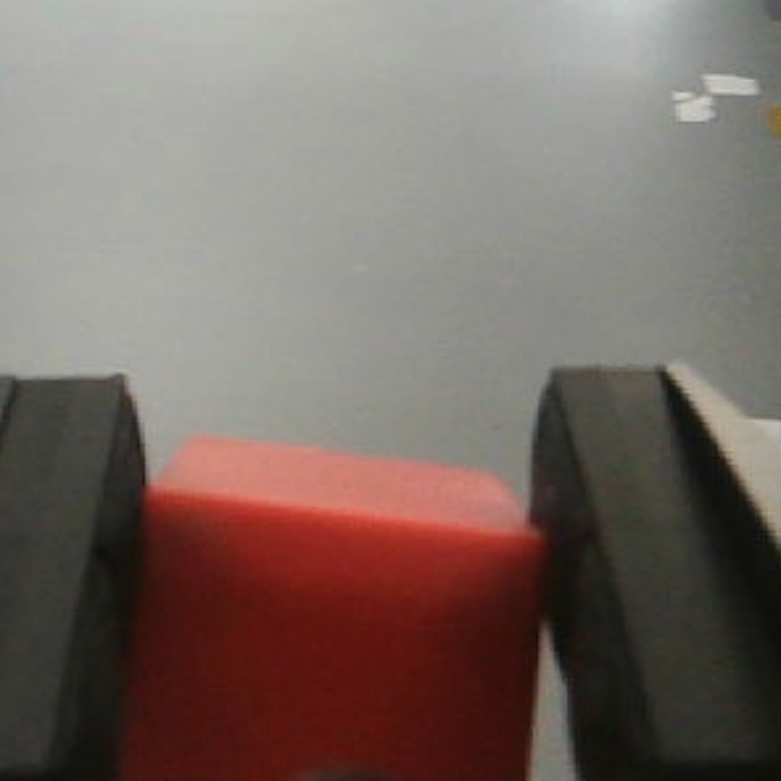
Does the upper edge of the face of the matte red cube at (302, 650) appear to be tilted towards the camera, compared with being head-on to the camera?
Yes

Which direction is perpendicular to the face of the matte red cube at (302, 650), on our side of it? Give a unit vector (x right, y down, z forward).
[-0.06, 0.27, -0.96]

